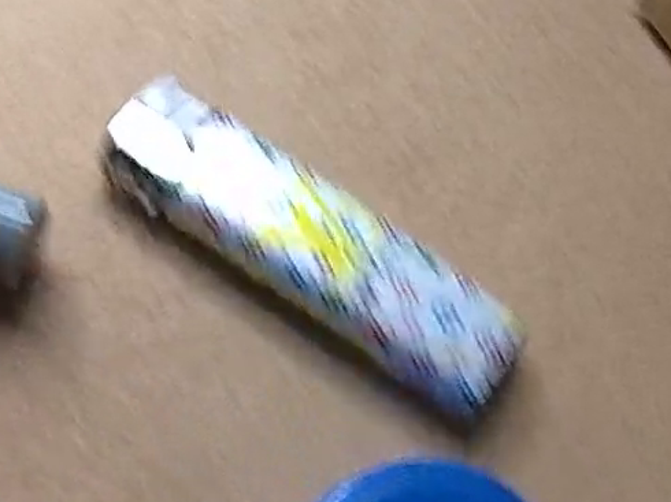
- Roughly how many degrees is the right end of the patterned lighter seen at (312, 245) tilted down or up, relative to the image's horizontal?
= down by 35 deg
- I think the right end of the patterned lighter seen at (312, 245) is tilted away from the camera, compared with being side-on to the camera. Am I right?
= nope
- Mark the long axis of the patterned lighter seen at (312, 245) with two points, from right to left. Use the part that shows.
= (508, 383) and (116, 110)
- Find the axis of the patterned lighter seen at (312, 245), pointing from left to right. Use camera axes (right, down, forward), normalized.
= (0.81, 0.57, -0.13)
